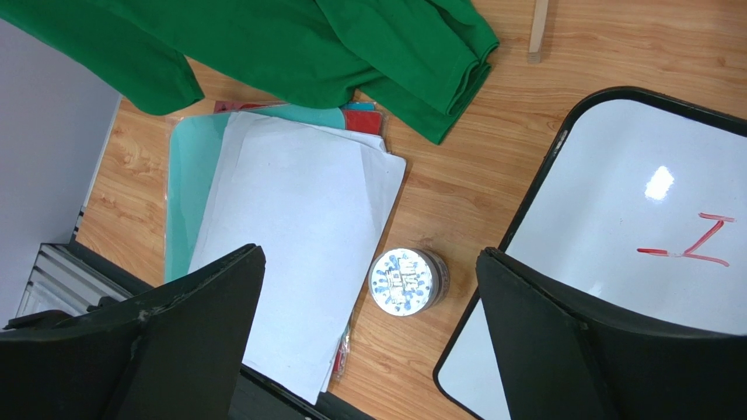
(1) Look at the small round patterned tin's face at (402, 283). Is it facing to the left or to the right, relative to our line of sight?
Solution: Left
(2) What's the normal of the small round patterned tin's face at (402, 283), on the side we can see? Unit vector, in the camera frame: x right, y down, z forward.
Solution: [-0.38, -0.12, -0.92]
